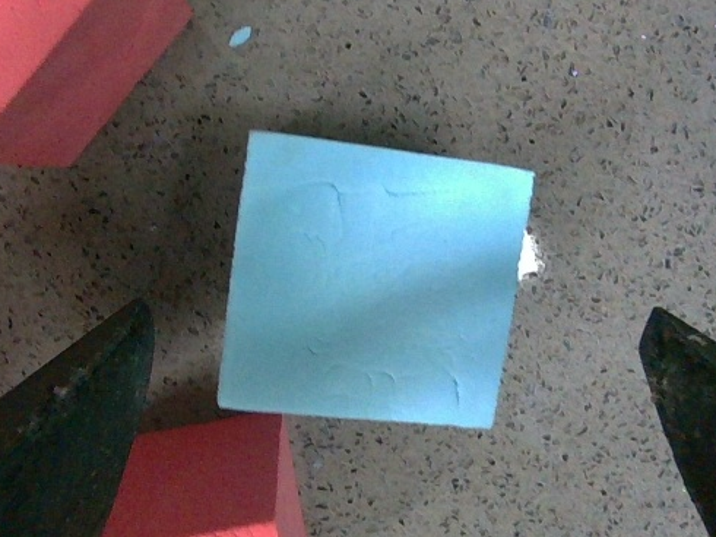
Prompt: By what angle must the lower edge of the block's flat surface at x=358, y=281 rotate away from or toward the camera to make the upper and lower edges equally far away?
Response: Turn it toward the camera by 11°

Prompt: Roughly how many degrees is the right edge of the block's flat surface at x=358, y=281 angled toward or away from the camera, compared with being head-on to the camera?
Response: Away from the camera by 8°

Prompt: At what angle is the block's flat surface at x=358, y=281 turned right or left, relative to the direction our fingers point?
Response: Right by 5°

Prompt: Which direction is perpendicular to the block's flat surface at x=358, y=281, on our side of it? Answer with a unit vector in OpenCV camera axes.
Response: [0.13, 0.17, -0.98]

